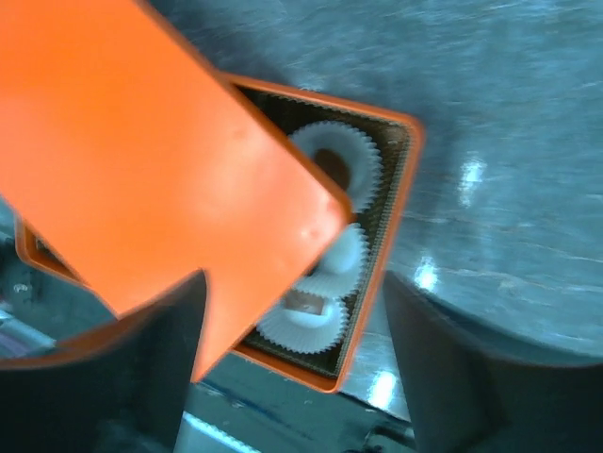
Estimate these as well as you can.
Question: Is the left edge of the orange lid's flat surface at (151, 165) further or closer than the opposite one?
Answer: Further

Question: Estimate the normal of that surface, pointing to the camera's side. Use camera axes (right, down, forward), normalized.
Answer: (-0.34, 0.23, -0.91)

